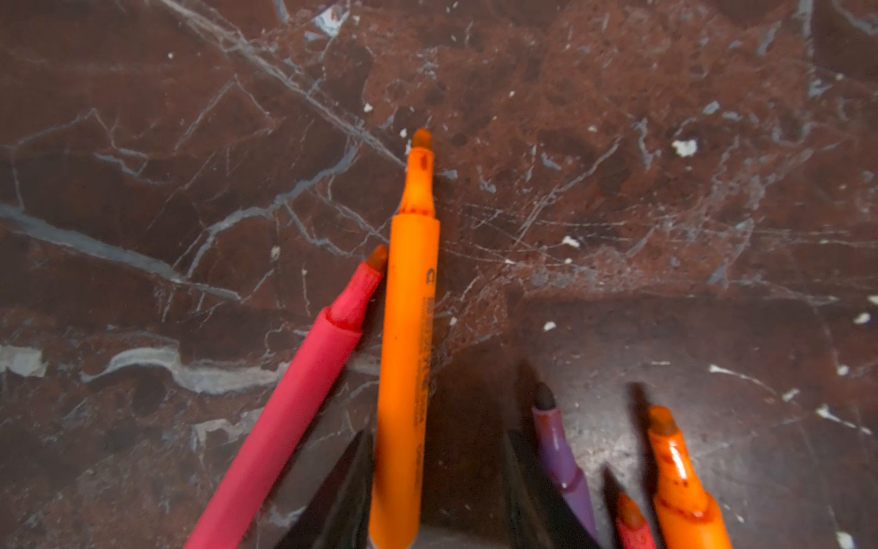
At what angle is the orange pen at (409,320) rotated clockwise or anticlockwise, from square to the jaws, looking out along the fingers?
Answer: clockwise by 5°
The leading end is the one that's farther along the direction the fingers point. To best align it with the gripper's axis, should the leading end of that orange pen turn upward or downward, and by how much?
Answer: turn it downward by 60°
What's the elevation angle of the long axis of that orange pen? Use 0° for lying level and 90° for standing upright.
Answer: 4°
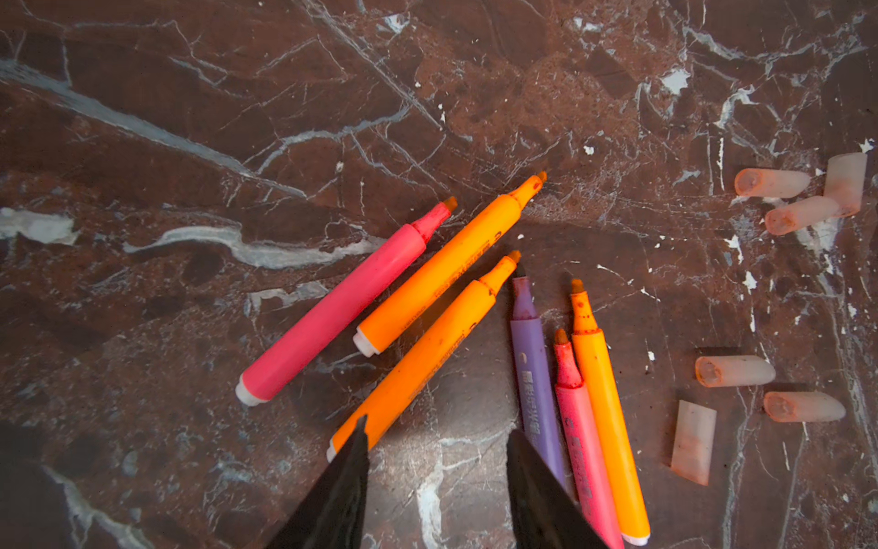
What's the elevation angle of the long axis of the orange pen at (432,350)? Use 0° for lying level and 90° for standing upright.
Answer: 3°
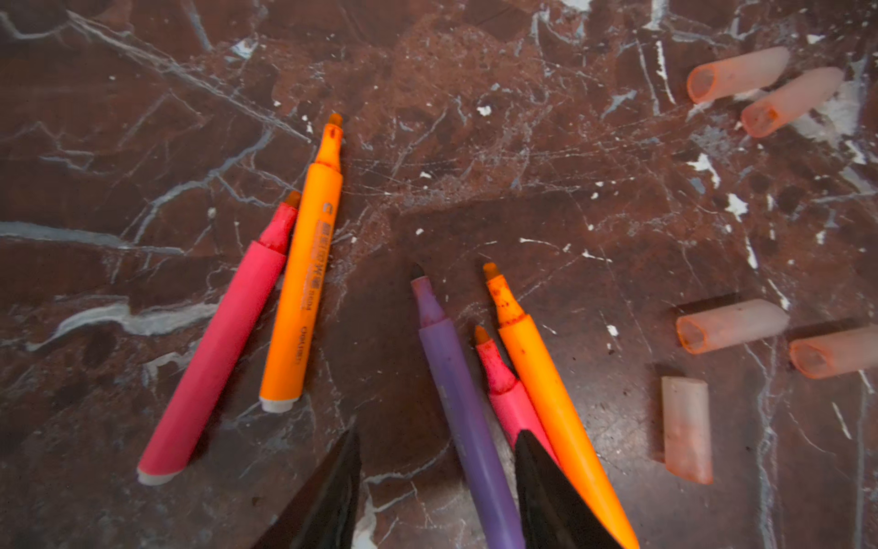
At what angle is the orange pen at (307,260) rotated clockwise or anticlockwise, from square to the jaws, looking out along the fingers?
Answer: clockwise by 11°
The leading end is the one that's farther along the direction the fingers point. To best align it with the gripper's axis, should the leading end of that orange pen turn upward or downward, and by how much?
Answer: turn it downward by 57°
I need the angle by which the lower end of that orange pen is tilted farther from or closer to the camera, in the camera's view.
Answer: closer to the camera by 6°
